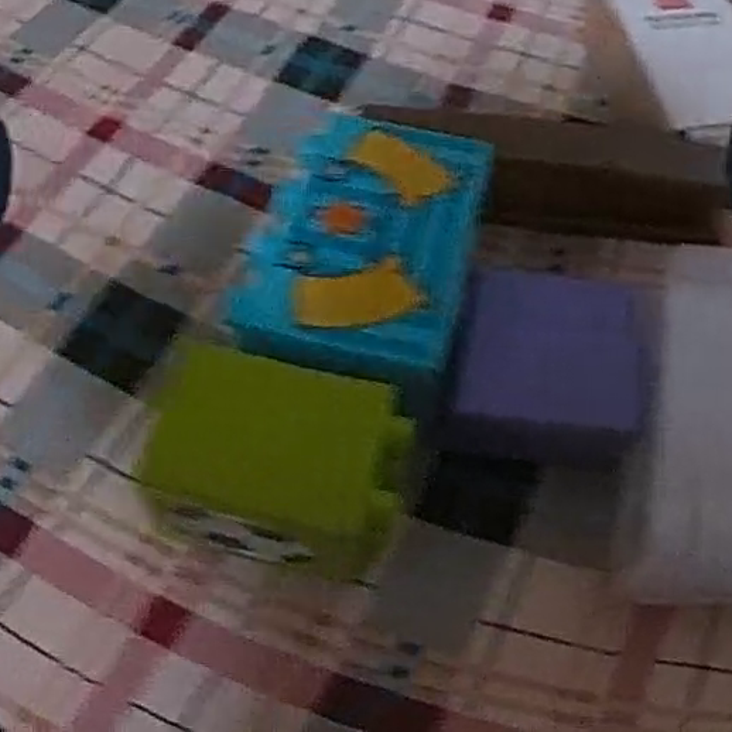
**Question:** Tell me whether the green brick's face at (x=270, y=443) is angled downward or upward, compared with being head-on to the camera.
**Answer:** up

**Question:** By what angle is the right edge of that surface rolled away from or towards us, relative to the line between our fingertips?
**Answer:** away by 2 degrees

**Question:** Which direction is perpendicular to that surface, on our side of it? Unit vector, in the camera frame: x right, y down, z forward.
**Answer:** (0.04, -0.45, -0.89)

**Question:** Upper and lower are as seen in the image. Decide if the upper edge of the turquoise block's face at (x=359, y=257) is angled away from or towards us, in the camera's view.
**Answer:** away

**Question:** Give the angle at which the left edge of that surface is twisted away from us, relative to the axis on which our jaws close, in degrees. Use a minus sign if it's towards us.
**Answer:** -2

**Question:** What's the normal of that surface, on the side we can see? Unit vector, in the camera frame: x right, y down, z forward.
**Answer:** (0.05, -0.49, -0.87)

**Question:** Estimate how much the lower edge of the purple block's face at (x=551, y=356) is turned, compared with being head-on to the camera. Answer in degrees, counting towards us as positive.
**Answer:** 30

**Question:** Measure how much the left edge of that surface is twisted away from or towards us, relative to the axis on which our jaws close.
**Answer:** towards by 3 degrees

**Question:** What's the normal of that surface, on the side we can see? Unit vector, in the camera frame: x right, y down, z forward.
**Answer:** (0.06, -0.48, -0.88)

